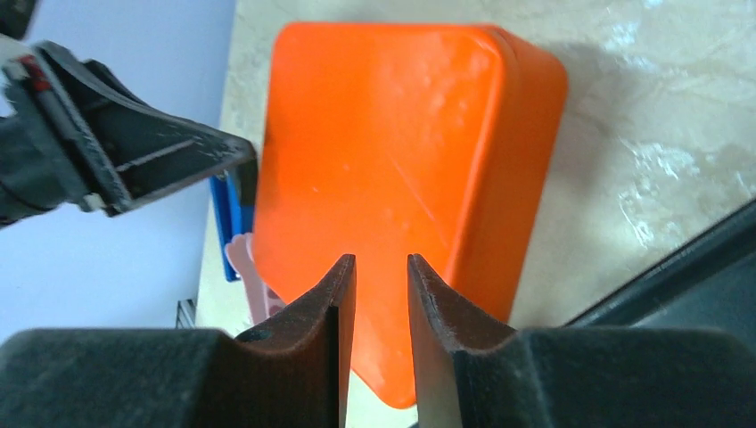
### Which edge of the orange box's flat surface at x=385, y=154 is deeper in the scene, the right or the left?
The left edge.

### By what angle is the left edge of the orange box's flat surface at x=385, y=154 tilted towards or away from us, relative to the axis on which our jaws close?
44° away from us.

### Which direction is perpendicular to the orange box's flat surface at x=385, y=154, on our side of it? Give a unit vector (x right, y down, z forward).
x=-0.71, y=0.06, z=-0.70

